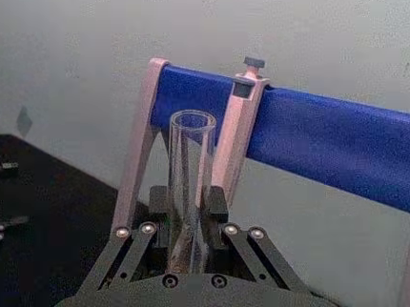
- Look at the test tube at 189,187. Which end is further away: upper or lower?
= Lower.
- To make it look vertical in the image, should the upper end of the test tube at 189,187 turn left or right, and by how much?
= Turn it left by 4°.
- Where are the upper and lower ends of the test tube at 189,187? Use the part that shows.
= 195,110 and 183,273
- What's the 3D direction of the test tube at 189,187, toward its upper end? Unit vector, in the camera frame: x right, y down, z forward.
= (0.08, -0.91, -0.40)
